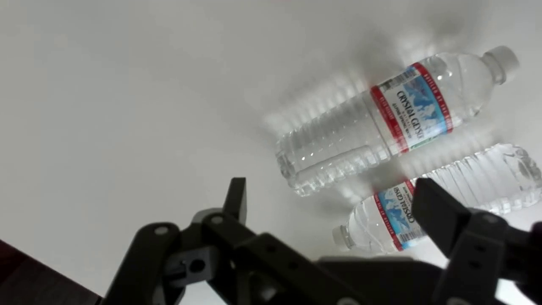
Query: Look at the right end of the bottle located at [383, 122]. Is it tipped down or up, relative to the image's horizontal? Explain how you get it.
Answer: Ends: right [514, 53]; left [282, 175]
Result: up
